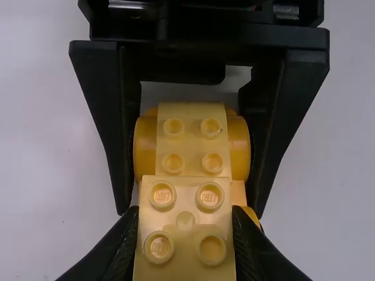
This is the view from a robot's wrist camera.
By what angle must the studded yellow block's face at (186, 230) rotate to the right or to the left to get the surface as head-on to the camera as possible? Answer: Turn it to the right by 2 degrees.
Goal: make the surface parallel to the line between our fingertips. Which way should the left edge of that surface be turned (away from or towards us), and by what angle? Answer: Turn it towards us by 3 degrees.
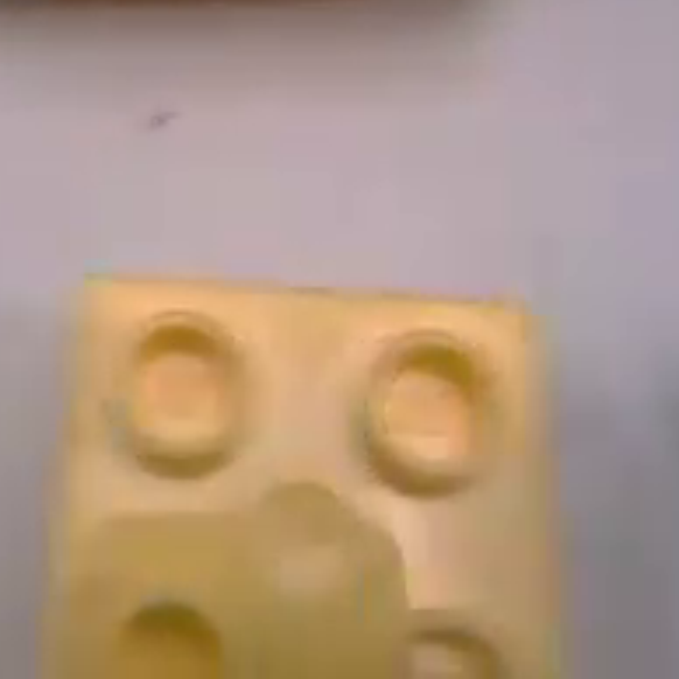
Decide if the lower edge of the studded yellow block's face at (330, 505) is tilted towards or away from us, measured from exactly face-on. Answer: Towards us.
